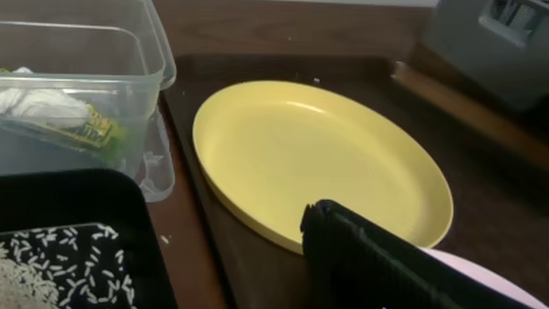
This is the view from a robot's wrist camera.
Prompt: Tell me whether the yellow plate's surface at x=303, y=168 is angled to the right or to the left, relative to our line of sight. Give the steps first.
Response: Normal (right, down, forward): [0.29, -0.72, -0.63]
Result: To the right.

